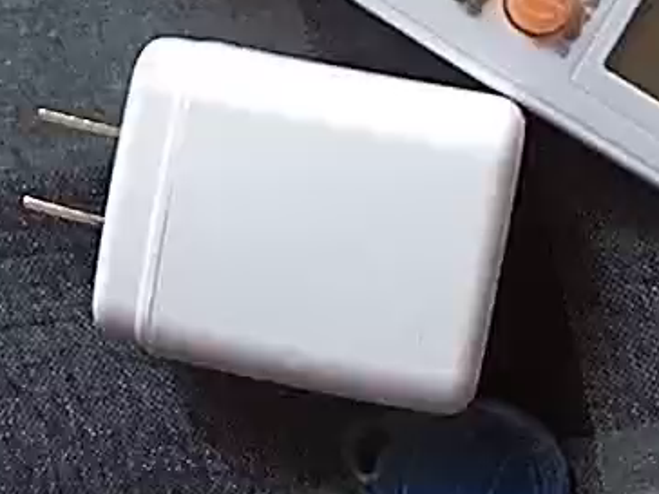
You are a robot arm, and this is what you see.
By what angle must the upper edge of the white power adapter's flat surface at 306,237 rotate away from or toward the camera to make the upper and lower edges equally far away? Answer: Turn it 7 degrees away from the camera
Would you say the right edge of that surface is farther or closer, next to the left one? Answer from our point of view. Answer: Closer
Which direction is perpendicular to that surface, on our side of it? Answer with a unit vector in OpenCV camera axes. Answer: x=-0.13, y=0.13, z=-0.98
